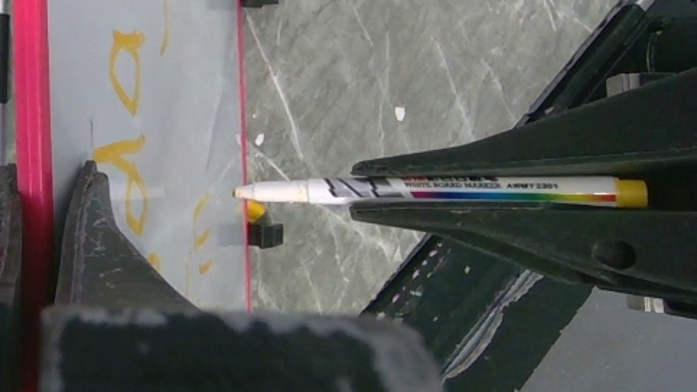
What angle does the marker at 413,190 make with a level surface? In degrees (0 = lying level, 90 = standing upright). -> 45°.
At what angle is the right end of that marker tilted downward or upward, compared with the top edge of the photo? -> 0°.
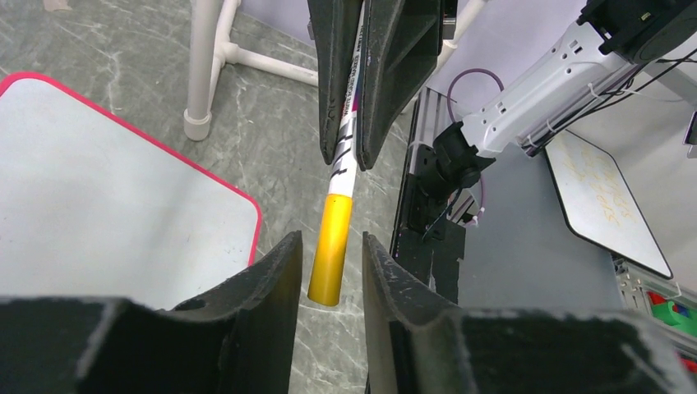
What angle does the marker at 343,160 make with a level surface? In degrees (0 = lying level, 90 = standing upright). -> 21°.
